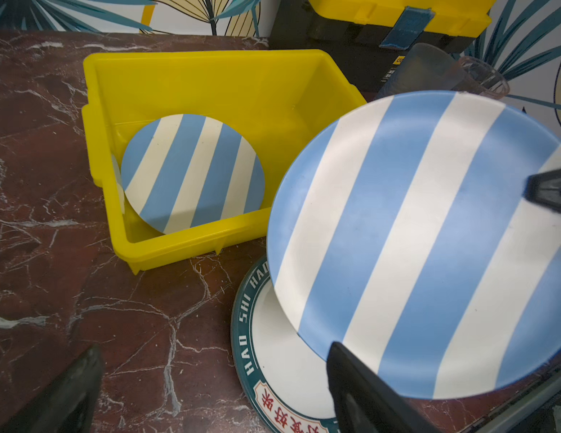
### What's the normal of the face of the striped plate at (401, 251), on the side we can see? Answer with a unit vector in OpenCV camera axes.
[0.02, 0.04, -1.00]

